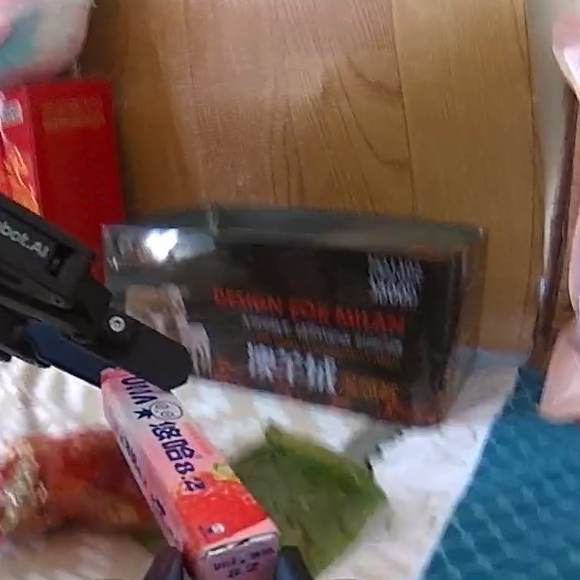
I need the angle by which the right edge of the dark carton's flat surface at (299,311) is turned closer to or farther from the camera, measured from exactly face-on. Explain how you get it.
Normal (right, down, forward): x=-0.45, y=0.19, z=-0.87
Result: 27° closer

